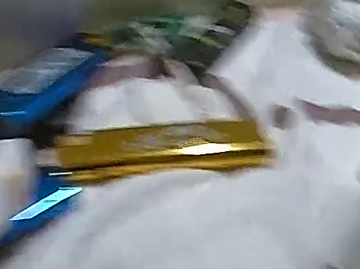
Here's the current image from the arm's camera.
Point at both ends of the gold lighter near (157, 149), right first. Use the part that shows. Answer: (270, 140) and (44, 163)
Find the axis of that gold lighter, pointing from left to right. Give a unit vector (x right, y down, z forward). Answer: (0.95, -0.09, 0.29)
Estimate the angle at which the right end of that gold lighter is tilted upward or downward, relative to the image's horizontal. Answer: up by 6°
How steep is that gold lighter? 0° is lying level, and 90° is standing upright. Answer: 2°
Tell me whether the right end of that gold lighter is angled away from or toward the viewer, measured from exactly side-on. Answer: away
